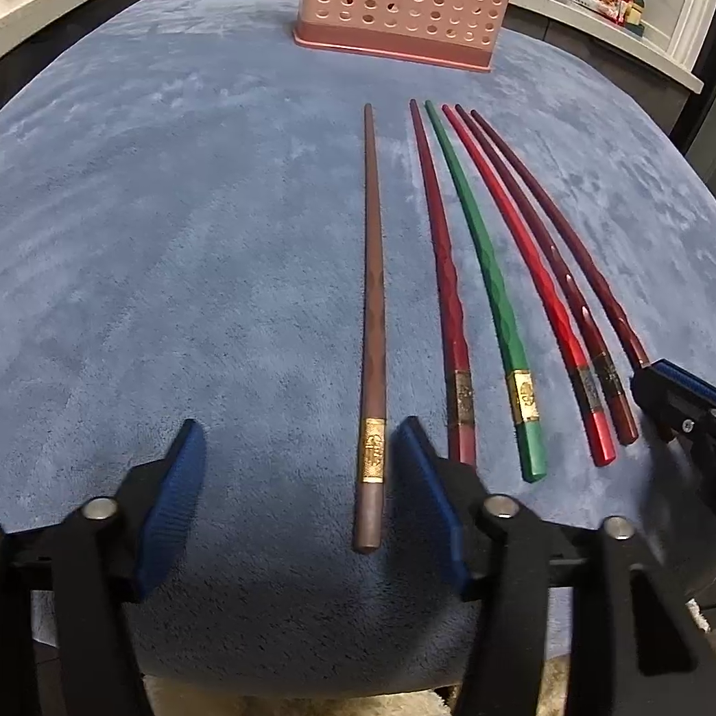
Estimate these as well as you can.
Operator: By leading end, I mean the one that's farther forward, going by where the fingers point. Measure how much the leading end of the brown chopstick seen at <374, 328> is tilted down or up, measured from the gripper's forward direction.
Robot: 40° up
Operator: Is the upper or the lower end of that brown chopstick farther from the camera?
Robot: upper
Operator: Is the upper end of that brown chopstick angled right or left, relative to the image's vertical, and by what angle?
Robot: 0°
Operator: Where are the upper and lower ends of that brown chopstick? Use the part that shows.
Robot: <367, 103> and <366, 553>
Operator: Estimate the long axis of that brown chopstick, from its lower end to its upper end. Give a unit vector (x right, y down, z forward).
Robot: x=0.03, y=-0.87, z=0.49
